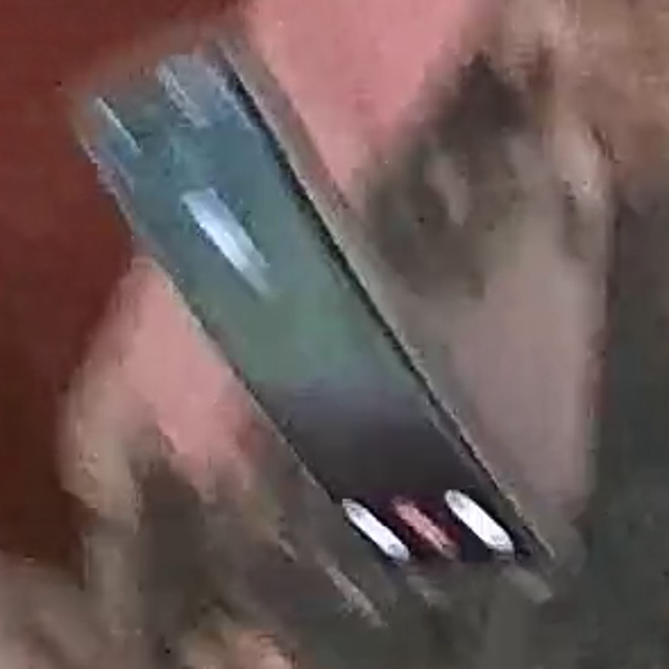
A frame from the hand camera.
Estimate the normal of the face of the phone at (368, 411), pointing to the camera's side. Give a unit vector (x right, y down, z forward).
(-0.42, 0.65, -0.63)
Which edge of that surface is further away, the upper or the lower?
Lower.
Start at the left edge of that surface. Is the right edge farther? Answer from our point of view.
Nope.
